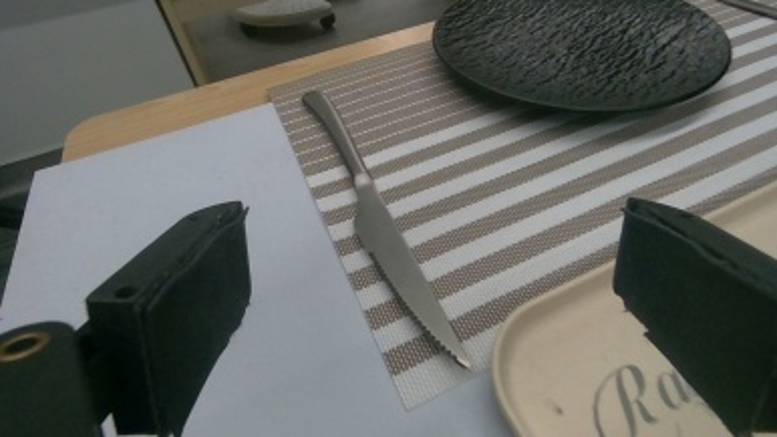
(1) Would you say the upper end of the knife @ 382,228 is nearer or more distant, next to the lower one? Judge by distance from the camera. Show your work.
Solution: Ends: upper 315,88; lower 453,375
Axis, lower to upper (right, down, forward): x=-0.35, y=-0.69, z=0.64
Result: more distant
